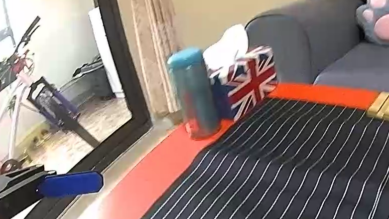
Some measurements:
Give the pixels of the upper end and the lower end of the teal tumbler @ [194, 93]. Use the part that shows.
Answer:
[183, 49] and [206, 136]
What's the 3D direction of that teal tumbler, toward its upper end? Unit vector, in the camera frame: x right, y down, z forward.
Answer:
(-0.28, -0.89, -0.36)
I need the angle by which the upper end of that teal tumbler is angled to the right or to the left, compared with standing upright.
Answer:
To the right by 2 degrees
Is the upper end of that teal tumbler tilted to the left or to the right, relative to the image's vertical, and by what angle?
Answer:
To the left by 15 degrees
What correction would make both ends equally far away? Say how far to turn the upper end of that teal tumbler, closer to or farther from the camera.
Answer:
Turn it farther from the camera by 19 degrees
